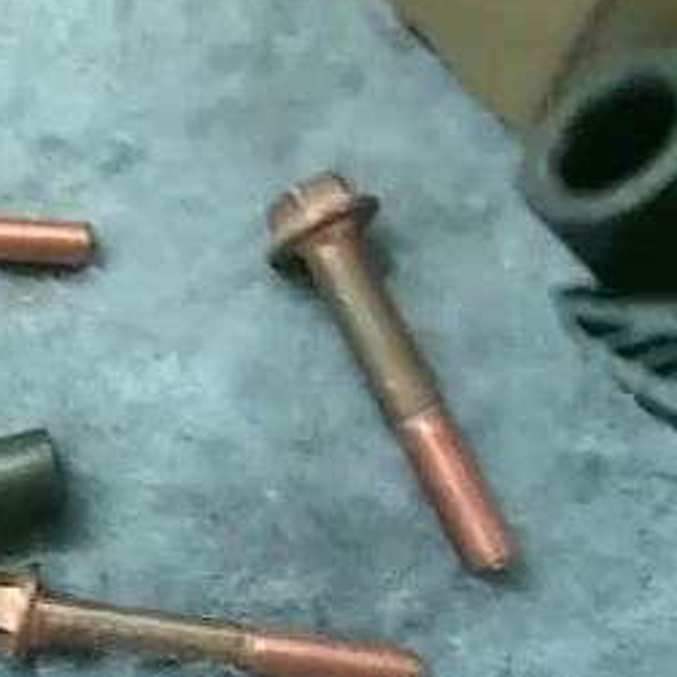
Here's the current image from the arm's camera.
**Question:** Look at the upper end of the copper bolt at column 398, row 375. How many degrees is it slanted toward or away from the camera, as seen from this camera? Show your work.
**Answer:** Ends: upper column 299, row 183; lower column 498, row 571
Axis, lower to upper (right, down, forward): [-0.45, -0.88, 0.18]
Result: 8 degrees away

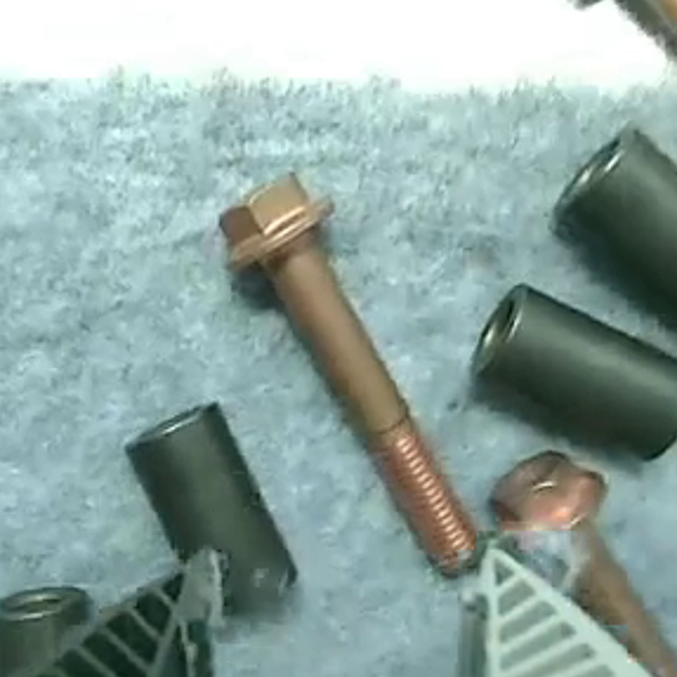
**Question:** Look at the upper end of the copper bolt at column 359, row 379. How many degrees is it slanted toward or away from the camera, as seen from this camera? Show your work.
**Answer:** Ends: upper column 253, row 192; lower column 465, row 567
Axis, lower to upper (right, down, forward): [-0.49, -0.85, -0.20]
Result: 14 degrees toward

